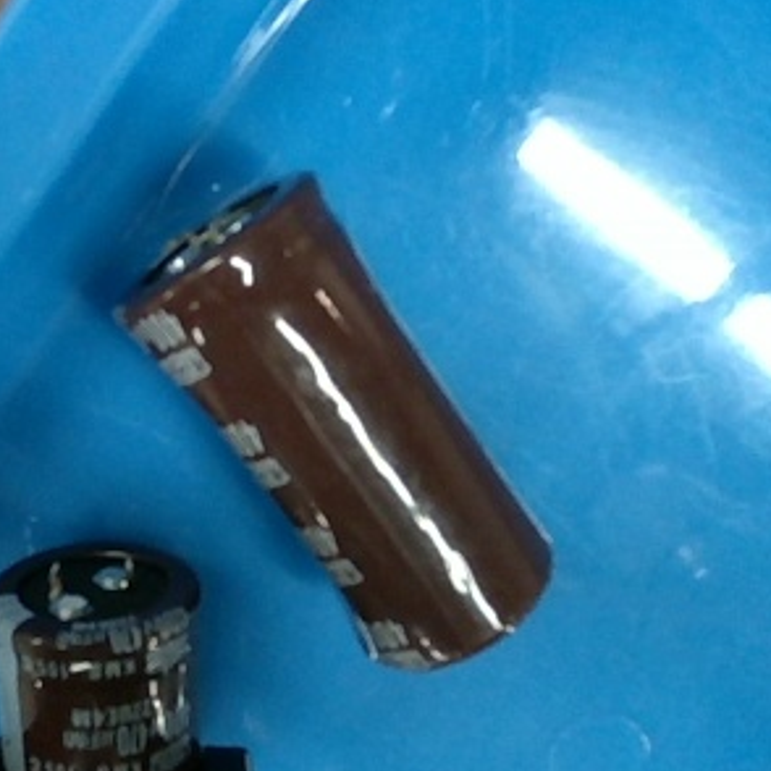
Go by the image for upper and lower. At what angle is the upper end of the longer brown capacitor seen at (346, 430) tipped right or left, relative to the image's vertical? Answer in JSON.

{"direction": "left", "degrees": 32}

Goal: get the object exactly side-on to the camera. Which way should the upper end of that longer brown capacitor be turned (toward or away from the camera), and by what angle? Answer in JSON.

{"turn": "away", "degrees": 23}

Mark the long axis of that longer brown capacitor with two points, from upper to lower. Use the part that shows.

(212, 217) and (484, 649)

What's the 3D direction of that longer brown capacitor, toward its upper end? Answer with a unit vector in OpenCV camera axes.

[-0.48, -0.80, -0.35]

